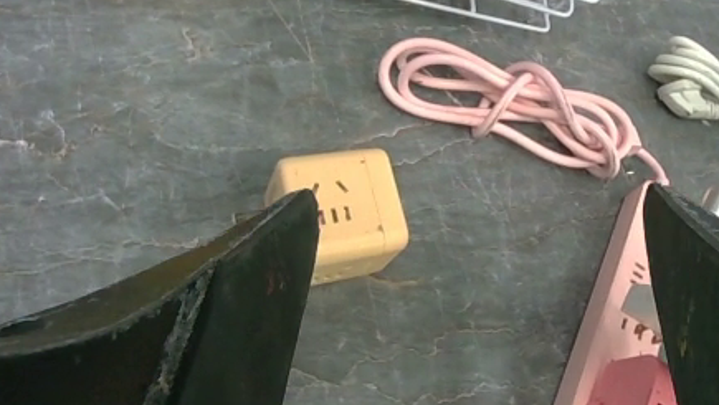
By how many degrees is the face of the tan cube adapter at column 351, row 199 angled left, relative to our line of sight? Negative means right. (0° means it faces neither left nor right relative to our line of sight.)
-14
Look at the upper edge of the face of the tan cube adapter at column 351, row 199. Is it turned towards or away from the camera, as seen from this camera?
away
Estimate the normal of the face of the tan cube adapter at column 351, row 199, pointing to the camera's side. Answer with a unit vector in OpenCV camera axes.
[0.23, -0.35, -0.91]
